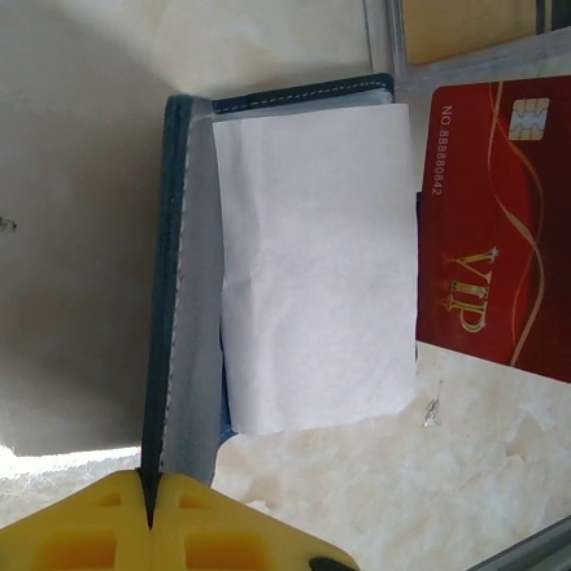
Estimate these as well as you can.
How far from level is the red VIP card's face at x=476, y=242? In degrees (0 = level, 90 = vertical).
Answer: 90°
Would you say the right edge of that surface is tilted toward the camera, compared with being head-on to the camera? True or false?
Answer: true
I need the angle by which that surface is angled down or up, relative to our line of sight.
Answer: down by 7°
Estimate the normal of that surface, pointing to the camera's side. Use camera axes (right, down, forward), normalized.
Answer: x=-0.70, y=0.16, z=-0.70
